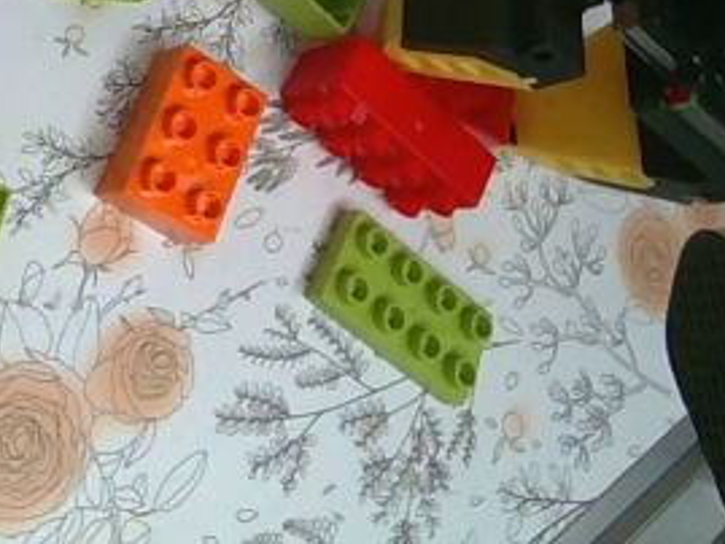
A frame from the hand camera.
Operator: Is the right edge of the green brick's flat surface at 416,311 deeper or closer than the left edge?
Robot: Deeper.
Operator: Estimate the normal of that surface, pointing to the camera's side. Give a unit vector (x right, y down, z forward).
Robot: (0.61, 0.01, -0.80)
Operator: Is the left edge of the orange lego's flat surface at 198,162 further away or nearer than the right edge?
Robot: Nearer.
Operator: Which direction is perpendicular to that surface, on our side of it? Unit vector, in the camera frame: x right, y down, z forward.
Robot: (0.61, 0.00, -0.79)
